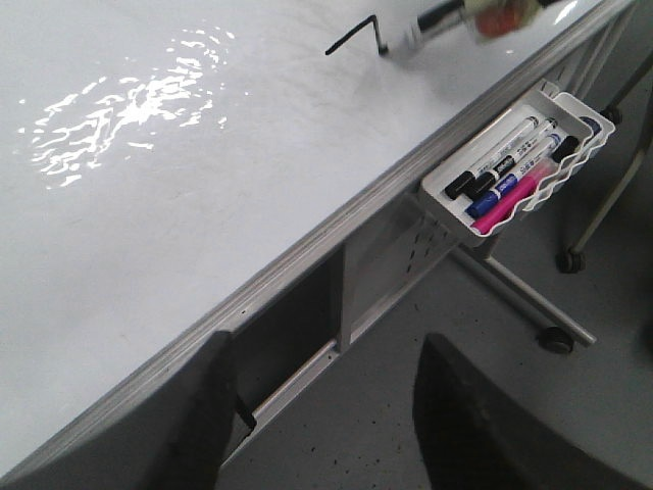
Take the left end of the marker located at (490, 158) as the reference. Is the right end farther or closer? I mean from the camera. Farther
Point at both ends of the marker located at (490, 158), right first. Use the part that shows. (536, 118) and (447, 195)
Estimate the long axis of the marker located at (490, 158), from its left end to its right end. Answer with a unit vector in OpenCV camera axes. (0.73, -0.60, 0.32)
